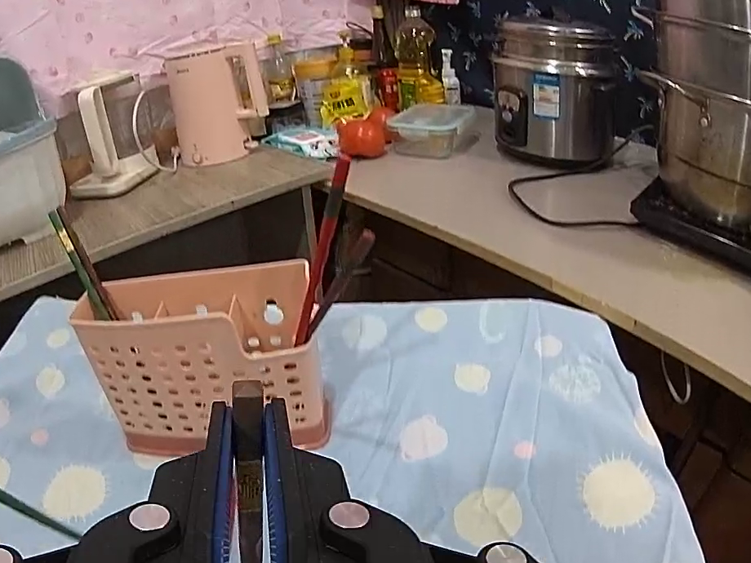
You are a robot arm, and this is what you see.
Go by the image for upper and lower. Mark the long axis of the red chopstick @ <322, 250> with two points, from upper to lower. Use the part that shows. <345, 155> and <297, 346>
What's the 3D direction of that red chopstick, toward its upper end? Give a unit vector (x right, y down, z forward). (0.28, -0.85, -0.45)
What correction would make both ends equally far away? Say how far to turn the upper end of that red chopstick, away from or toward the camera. turn it 26° away from the camera
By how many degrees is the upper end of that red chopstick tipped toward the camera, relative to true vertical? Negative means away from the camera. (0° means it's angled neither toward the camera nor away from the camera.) -2
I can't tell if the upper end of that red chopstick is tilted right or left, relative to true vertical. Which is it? right
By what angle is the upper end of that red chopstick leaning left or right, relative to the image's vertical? 14° right
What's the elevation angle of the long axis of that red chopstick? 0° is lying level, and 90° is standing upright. 69°
